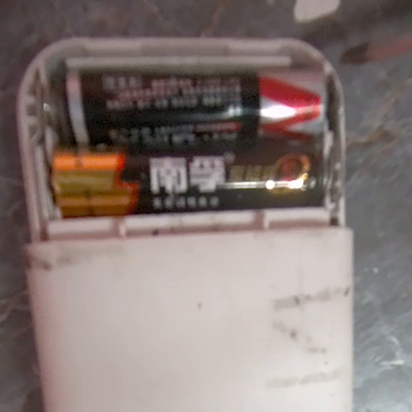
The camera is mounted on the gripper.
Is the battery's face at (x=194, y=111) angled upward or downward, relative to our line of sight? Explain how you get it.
Normal (right, down, forward): (0.08, -0.17, -0.98)
Result: Up.

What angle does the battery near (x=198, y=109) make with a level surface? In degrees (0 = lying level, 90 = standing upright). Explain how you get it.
Ends: right (x=327, y=106); left (x=68, y=113)
Axis, left to right (right, down, forward): (1.00, -0.04, 0.08)
Up: (0.09, -0.19, -0.98)
Result: 1 deg.

